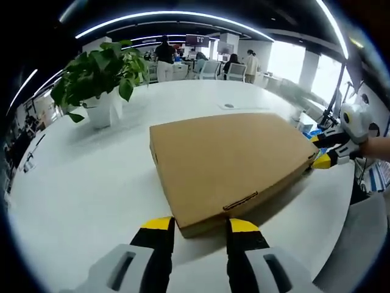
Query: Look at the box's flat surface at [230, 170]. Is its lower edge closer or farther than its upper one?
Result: Closer
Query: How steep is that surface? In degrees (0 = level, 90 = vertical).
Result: 2 degrees
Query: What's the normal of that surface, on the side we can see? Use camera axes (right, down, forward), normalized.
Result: x=0.04, y=-0.74, z=-0.67
